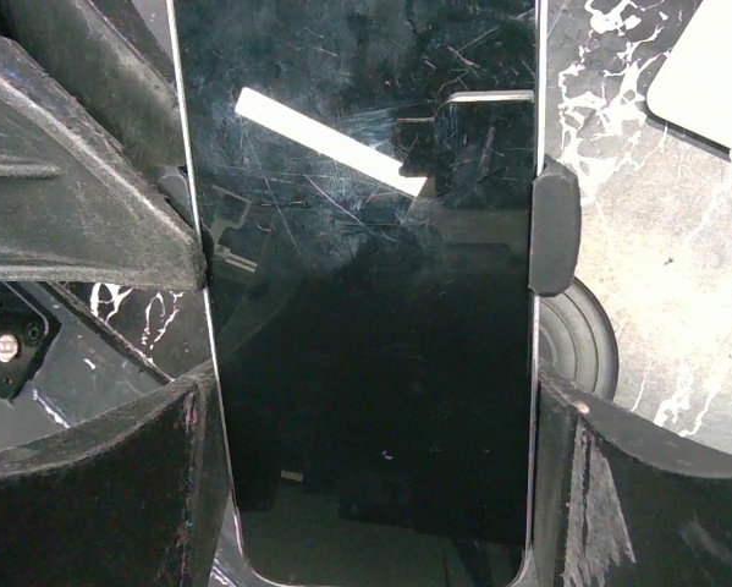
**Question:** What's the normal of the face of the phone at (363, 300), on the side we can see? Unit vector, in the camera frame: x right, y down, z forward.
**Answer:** (-0.15, 0.25, -0.96)

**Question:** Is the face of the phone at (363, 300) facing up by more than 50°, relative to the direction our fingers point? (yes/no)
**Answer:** no

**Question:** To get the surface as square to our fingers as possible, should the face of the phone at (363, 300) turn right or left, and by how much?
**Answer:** turn it right by 6°

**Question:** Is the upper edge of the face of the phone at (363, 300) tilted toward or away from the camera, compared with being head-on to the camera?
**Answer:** toward

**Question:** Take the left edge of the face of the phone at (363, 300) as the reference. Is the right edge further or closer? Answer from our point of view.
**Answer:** closer

